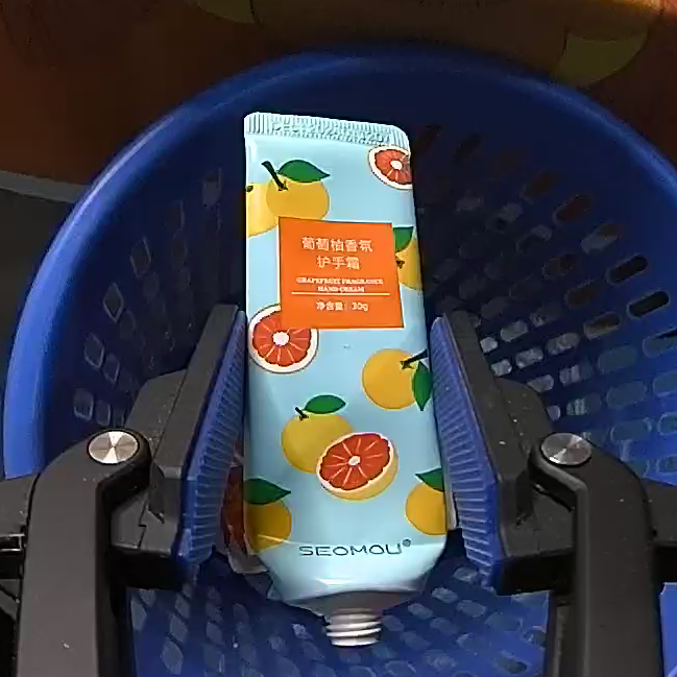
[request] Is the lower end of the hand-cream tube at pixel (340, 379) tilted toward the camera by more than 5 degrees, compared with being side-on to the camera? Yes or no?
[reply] yes
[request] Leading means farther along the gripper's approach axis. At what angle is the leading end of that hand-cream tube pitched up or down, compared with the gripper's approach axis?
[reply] up by 41 degrees
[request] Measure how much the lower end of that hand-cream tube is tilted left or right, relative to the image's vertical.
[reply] right by 3 degrees
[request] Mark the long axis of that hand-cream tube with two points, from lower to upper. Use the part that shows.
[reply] (353, 645) and (327, 108)
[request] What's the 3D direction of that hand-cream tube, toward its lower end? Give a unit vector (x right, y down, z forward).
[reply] [0.05, 0.95, -0.31]
